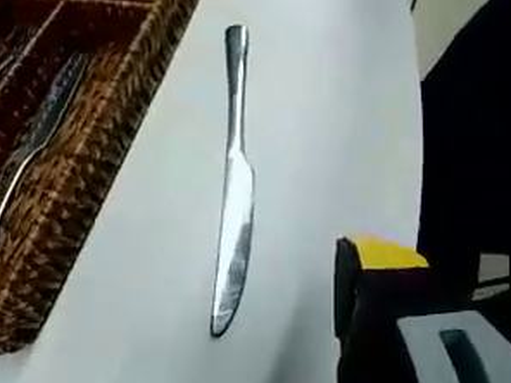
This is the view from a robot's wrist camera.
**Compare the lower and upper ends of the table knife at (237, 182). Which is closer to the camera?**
Lower.

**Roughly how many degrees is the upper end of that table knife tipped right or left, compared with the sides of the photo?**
2° right.

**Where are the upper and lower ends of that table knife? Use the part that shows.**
(234, 25) and (225, 337)

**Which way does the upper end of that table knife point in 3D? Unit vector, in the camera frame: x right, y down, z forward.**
[-0.01, -0.93, 0.36]

